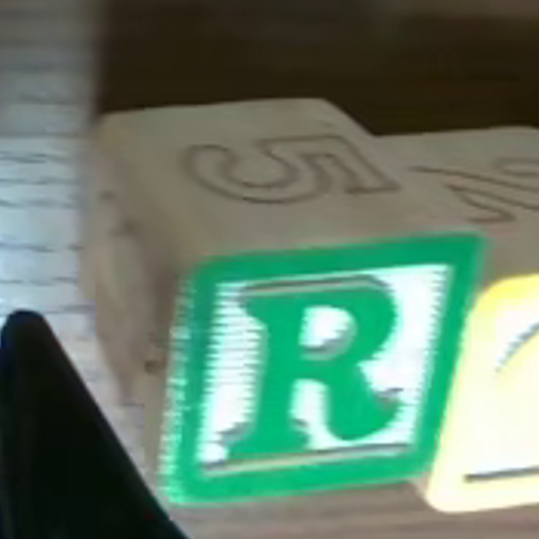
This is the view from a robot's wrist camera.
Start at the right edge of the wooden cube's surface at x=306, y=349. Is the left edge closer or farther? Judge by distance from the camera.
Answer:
closer
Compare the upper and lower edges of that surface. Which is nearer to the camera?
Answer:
the upper edge
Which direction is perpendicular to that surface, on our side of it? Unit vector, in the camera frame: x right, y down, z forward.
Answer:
x=0.37, y=0.52, z=-0.77
